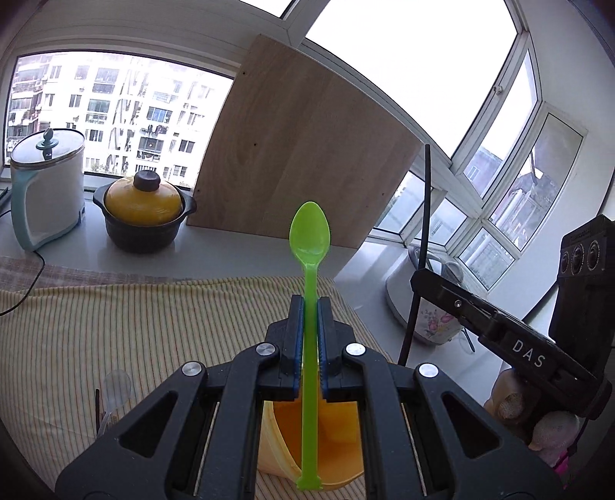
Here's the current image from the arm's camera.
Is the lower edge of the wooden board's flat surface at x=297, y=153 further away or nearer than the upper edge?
Further away.

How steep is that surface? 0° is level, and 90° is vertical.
86°.

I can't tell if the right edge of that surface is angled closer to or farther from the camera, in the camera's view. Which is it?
Farther from the camera.

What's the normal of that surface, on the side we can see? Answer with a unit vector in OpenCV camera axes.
x=0.44, y=0.62, z=-0.64

